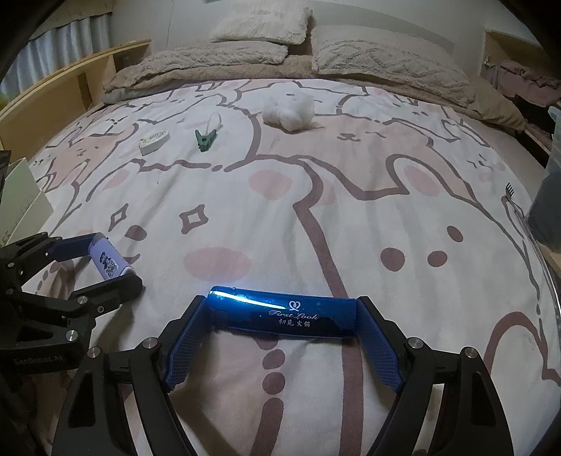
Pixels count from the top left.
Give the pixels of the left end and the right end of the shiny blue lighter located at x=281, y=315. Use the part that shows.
x=204, y=303 and x=358, y=321
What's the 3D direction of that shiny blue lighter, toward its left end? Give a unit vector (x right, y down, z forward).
x=-0.99, y=-0.09, z=0.09
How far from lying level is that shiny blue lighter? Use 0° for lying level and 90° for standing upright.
1°
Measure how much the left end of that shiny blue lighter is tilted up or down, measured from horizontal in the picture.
7° up
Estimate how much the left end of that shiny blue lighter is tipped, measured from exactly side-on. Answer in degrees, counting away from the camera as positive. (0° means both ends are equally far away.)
3
